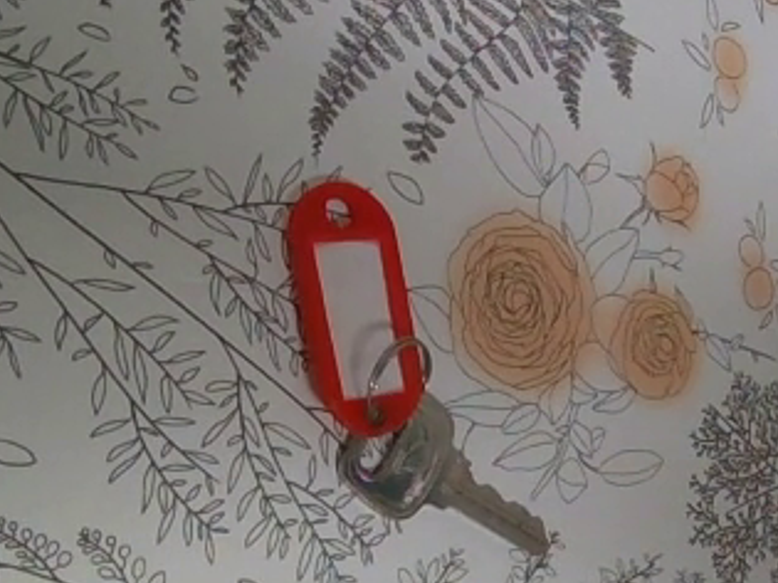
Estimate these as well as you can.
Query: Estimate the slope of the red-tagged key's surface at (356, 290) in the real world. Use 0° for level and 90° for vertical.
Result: 3°
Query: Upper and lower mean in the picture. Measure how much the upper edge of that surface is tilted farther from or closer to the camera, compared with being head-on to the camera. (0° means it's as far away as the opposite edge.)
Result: 11° farther
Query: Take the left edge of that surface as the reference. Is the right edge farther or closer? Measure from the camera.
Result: farther
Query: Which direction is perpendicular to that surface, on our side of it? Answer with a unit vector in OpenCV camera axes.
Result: [0.45, -0.17, -0.88]
